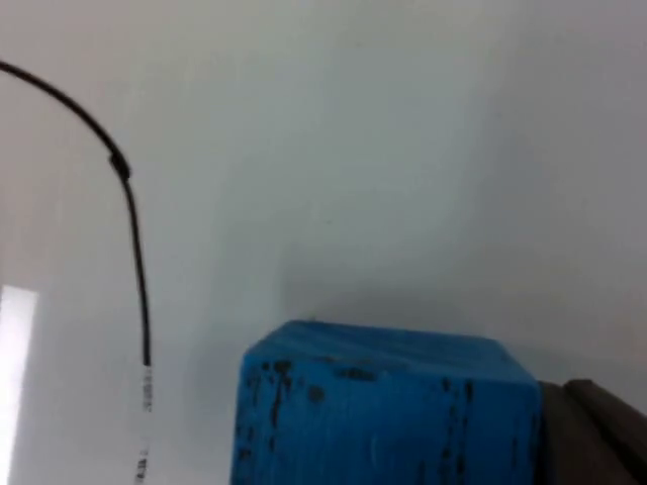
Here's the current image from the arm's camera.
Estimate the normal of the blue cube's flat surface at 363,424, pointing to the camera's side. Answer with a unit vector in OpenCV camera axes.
[-0.14, -0.10, -0.98]
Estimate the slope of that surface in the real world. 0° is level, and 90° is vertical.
4 degrees.
